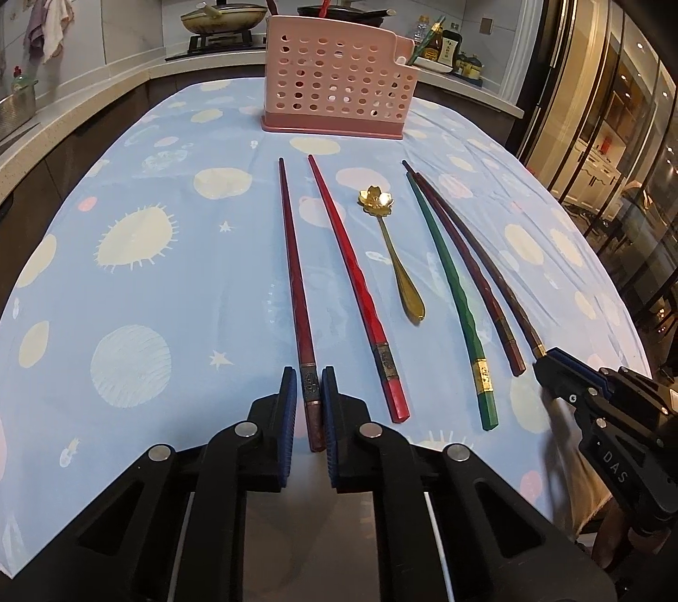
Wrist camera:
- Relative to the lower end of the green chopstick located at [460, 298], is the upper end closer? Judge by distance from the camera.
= no
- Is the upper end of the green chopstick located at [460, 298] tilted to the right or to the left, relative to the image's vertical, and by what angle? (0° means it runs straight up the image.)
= left by 18°
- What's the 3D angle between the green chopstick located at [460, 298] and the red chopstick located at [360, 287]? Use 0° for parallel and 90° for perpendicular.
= 12°
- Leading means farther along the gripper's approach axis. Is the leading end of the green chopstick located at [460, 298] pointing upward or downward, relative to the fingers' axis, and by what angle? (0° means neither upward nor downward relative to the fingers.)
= up by 38°
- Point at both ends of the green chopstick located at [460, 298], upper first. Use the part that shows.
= [407, 172] and [491, 429]
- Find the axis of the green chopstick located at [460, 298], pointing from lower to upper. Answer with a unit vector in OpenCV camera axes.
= x=-0.03, y=-0.81, z=0.59
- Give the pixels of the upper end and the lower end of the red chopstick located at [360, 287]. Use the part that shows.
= [309, 155] and [402, 422]
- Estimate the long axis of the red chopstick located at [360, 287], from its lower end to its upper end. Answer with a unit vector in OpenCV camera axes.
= x=-0.23, y=-0.81, z=0.54
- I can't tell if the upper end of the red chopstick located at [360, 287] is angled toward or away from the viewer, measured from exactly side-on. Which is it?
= away
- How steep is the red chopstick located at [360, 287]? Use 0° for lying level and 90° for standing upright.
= 1°
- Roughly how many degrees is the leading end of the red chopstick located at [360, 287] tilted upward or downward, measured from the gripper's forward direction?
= up by 39°
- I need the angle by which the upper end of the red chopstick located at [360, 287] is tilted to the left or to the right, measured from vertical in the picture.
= left by 19°
